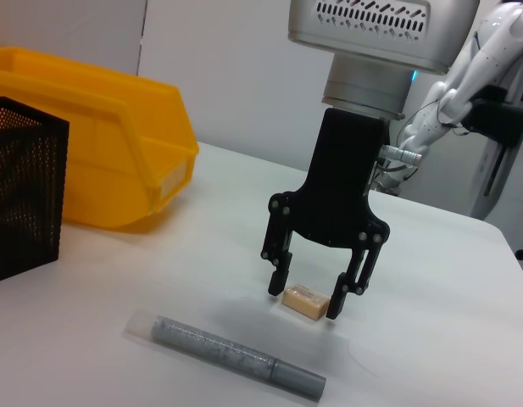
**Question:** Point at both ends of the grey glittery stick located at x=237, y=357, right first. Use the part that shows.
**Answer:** x=323, y=390 and x=153, y=325

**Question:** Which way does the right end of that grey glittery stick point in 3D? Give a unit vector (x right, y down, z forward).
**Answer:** (0.94, 0.29, -0.19)

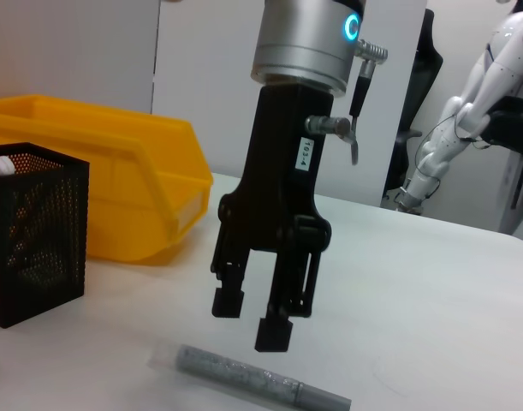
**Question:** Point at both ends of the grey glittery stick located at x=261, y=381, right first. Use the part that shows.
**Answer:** x=350, y=406 and x=176, y=357

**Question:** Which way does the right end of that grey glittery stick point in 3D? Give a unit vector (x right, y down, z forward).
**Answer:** (0.96, 0.18, -0.21)

